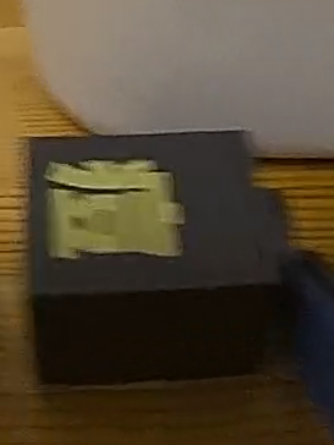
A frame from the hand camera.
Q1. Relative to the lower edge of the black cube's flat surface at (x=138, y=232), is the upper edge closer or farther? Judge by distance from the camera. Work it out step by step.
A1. Normal (right, down, forward): x=0.03, y=-0.60, z=-0.80
Result: farther

